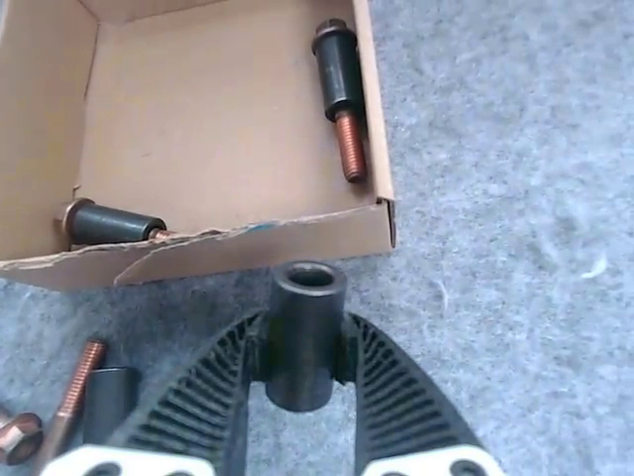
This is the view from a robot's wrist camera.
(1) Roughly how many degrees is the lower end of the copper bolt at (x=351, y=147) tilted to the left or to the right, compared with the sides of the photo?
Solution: Right by 10 deg
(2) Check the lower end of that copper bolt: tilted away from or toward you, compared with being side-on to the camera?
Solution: Toward
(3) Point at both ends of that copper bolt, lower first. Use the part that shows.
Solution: (x=357, y=182) and (x=344, y=110)
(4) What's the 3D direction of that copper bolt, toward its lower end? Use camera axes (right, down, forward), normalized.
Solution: [0.13, 0.95, -0.29]
